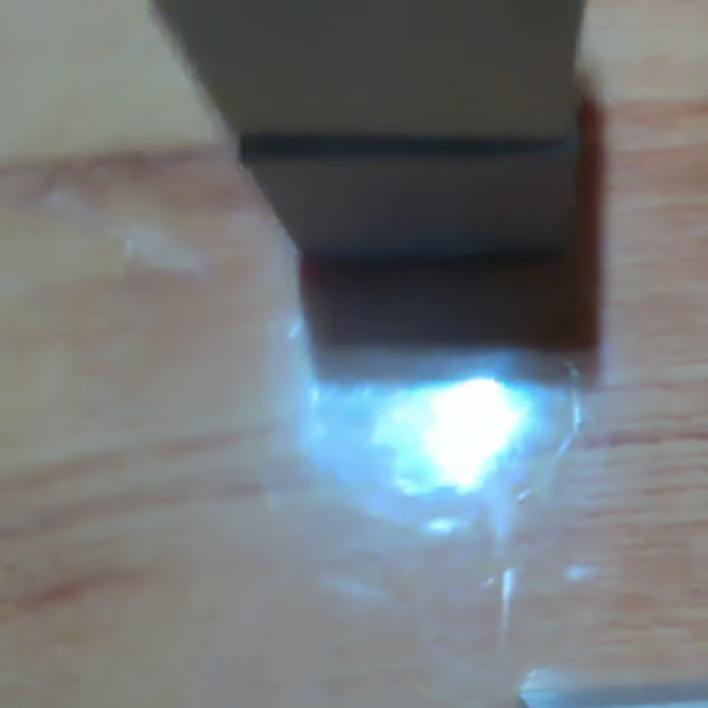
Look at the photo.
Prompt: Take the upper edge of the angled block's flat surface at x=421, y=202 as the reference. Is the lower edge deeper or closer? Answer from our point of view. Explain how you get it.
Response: Normal (right, down, forward): [0.00, 0.98, -0.22]
Result: Deeper

